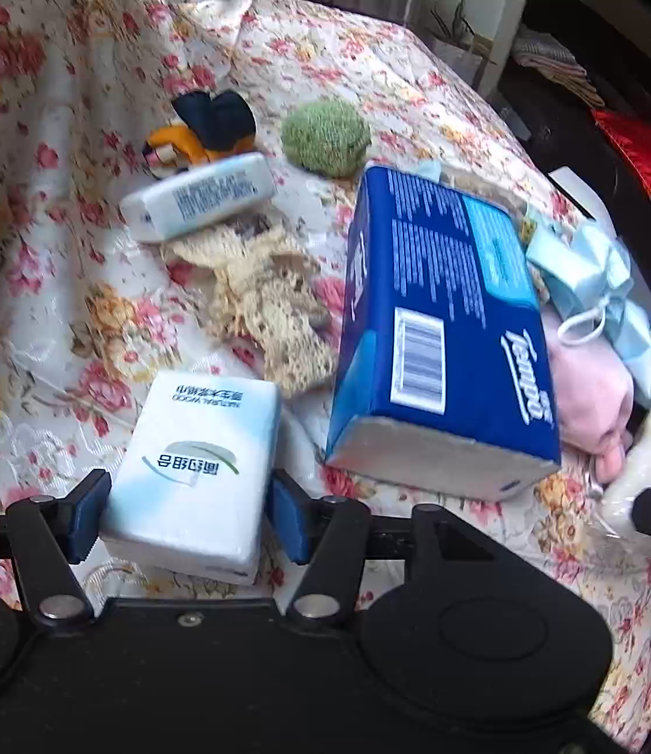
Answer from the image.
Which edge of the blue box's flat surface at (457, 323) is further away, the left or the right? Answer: Right
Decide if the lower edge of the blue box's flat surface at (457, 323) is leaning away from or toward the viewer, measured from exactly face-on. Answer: Toward
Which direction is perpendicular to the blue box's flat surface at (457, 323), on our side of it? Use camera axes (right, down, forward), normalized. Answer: [0.25, -0.48, -0.84]
